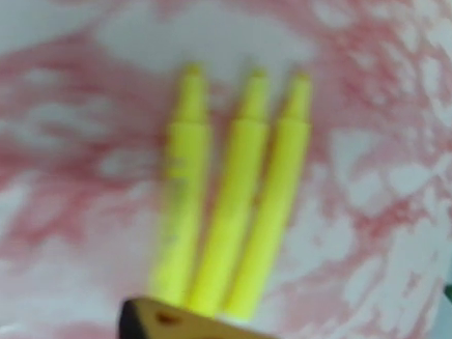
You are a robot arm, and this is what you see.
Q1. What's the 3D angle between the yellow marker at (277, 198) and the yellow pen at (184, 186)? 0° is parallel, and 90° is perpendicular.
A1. 11°.

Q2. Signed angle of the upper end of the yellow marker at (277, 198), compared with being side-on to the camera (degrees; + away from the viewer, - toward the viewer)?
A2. 4

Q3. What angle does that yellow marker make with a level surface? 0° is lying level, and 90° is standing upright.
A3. 3°.

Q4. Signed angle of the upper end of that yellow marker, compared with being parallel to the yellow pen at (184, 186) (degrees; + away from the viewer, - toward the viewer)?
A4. 7

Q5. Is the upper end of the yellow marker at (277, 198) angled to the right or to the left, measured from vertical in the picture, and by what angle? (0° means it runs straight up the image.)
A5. 15° right.

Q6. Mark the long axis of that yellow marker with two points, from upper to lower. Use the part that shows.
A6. (302, 74) and (237, 318)

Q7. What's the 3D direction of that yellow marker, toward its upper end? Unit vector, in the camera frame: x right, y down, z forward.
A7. x=0.25, y=-0.96, z=0.10

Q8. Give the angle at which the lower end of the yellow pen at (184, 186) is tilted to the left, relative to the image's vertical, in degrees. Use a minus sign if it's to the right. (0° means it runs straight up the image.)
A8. 6

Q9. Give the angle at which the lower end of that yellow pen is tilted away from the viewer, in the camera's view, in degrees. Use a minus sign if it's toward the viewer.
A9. 3

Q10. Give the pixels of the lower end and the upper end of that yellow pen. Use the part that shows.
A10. (166, 304) and (193, 65)

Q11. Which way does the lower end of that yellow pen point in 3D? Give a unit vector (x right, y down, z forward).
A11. x=-0.08, y=1.00, z=0.00

